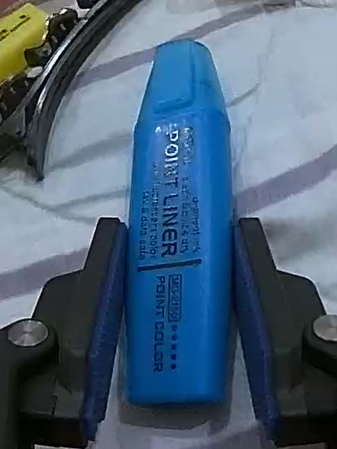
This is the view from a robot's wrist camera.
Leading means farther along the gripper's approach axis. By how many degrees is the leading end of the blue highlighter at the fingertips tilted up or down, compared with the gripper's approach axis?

37 degrees up

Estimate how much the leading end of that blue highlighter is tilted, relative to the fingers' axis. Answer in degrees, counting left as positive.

-1

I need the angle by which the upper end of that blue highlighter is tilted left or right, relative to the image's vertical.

1 degree right

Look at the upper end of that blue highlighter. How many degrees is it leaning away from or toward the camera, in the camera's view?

29 degrees away

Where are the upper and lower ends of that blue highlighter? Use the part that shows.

(182, 39) and (177, 408)

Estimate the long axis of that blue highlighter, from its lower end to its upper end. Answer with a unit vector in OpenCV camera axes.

[0.02, -0.90, 0.43]

